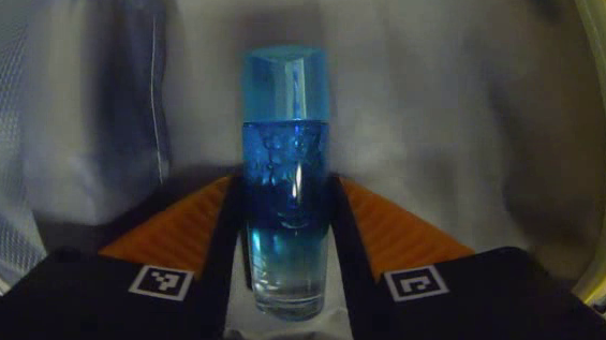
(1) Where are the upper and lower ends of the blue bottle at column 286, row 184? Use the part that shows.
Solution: column 285, row 45 and column 287, row 320
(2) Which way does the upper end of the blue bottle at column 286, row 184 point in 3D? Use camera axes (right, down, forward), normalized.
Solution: (0.00, -0.97, -0.24)
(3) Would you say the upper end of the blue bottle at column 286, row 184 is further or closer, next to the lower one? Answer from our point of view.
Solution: Closer.
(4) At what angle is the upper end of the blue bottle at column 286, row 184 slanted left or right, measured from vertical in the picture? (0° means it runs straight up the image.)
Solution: 0°.
